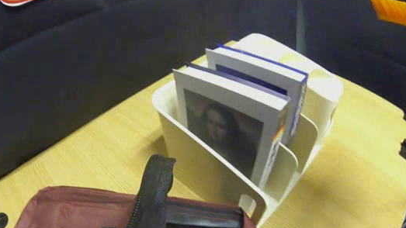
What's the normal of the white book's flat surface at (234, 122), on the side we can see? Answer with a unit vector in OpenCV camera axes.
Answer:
x=-0.66, y=0.48, z=-0.58
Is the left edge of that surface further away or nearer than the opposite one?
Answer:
further away
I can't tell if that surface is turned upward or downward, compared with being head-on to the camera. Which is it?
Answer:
downward
